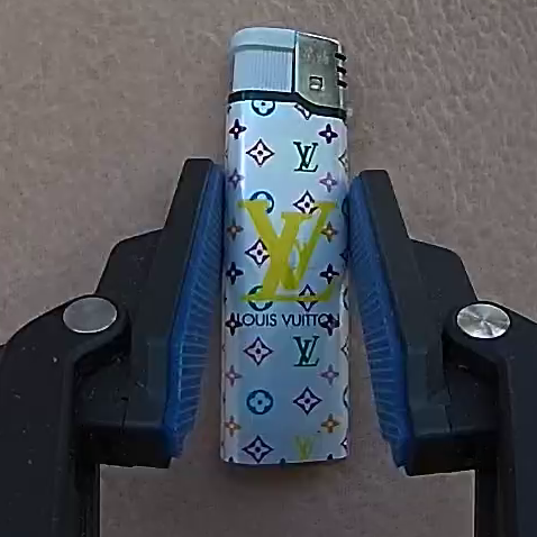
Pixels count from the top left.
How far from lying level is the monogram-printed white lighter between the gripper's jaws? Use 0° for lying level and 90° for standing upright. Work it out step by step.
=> Ends: upper x=278, y=28; lower x=287, y=466
Axis, lower to upper (right, down, forward): [-0.01, -1.00, 0.06]
Up: [0.21, -0.06, -0.98]
Result: 0 deg
